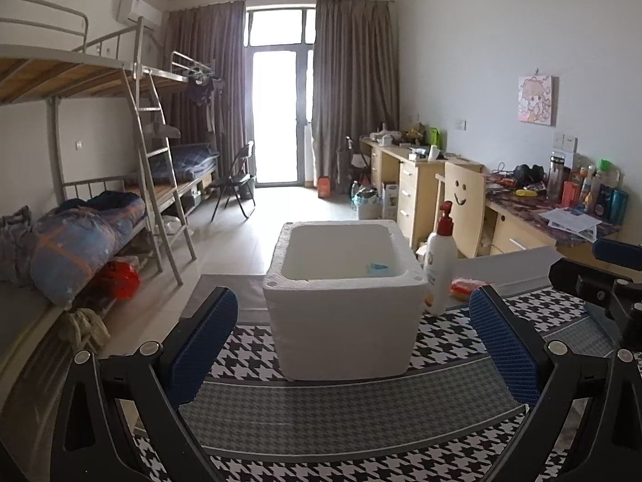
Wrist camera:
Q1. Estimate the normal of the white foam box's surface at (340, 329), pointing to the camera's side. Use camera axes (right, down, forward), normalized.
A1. x=-0.01, y=0.45, z=-0.89

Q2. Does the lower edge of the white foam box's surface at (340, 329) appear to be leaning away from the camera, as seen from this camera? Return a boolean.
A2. True

